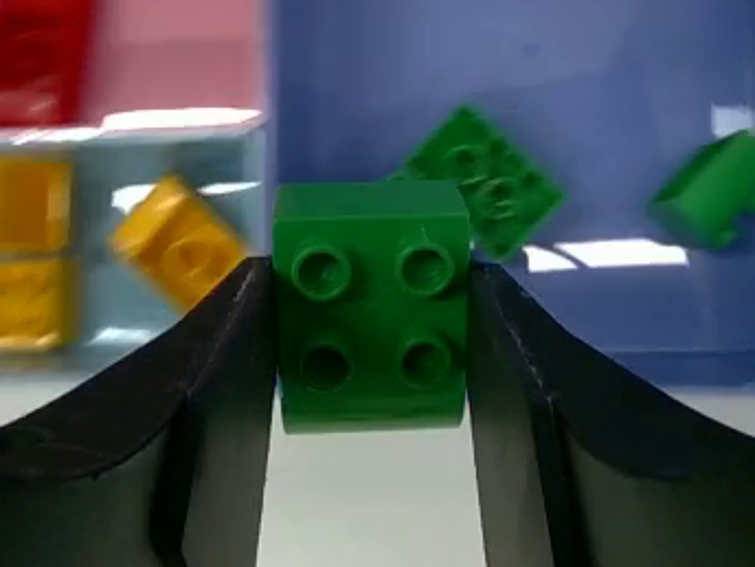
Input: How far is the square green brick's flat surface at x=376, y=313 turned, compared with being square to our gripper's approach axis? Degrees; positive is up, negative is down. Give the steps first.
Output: Normal (right, down, forward): (0.04, 0.33, -0.94)
Fingers: (0.00, -0.84, 0.54)
Result: 38
